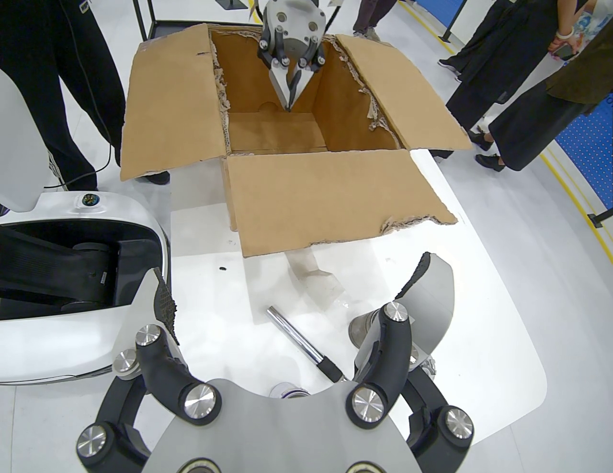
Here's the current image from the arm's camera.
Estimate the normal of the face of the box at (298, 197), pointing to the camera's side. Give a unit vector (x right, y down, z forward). [0.16, -0.47, -0.87]
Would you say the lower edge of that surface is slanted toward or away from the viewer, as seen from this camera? toward the viewer
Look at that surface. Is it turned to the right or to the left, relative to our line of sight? to the right
